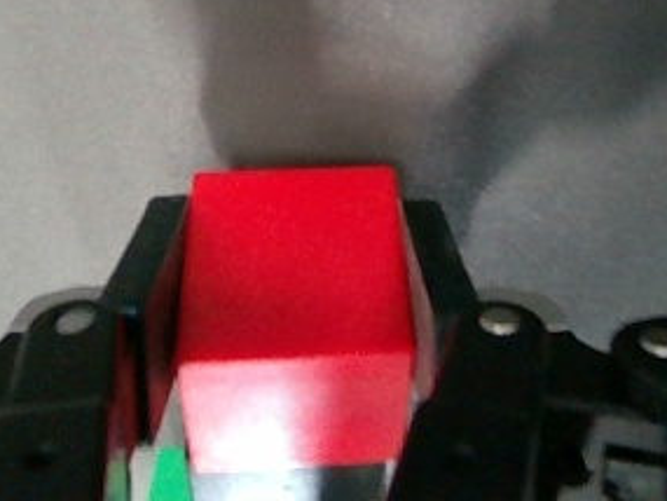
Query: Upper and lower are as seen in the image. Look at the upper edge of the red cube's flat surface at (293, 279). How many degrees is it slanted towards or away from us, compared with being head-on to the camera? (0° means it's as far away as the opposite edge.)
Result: away from us by 33 degrees
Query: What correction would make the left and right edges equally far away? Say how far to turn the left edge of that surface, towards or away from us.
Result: 0 degrees
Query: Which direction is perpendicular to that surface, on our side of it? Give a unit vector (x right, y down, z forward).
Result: (0.03, -0.57, -0.82)
